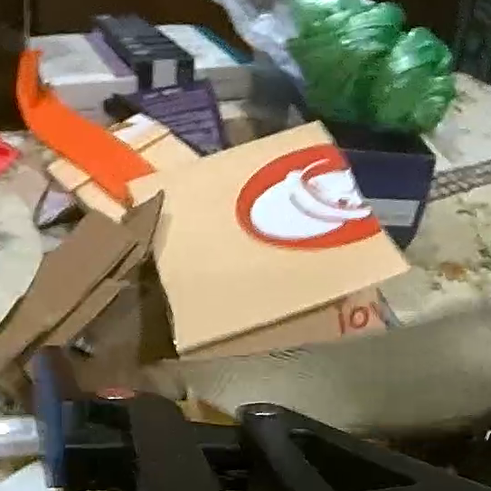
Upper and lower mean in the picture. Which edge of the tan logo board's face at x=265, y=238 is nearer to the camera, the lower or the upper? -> lower
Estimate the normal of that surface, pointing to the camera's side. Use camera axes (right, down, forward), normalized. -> x=-0.18, y=-0.67, z=-0.72
